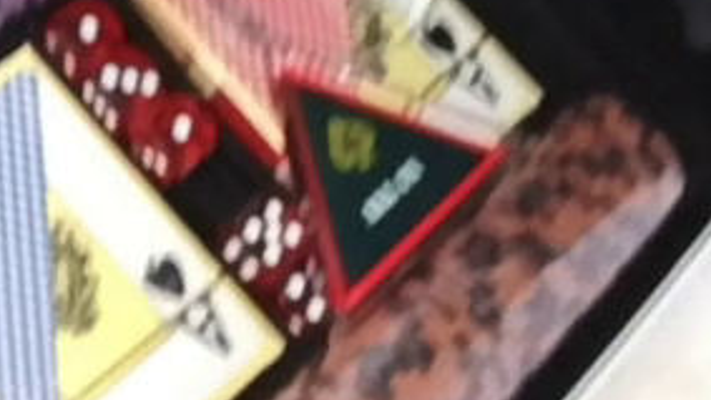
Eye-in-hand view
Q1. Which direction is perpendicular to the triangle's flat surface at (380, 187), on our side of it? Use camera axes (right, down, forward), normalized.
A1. x=0.35, y=-0.25, z=-0.90

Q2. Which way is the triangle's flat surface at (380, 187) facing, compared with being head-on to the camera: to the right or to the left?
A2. right

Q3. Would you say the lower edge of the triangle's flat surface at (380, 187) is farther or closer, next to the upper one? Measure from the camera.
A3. closer

